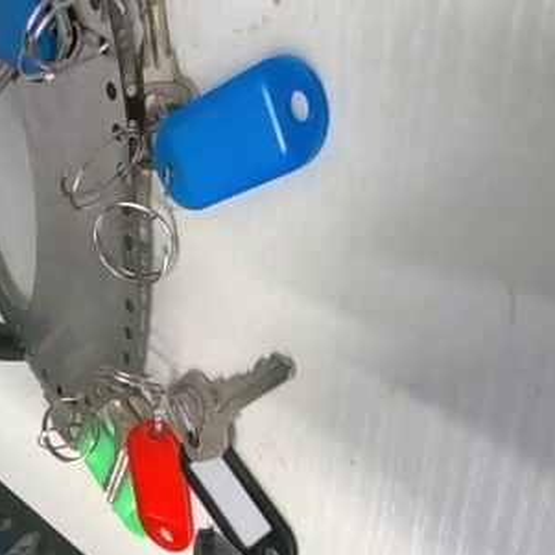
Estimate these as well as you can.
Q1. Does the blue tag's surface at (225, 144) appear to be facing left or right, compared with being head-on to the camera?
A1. Left

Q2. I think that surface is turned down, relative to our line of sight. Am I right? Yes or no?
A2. Yes

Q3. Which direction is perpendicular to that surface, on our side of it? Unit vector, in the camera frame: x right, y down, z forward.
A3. [-0.60, 0.31, -0.73]

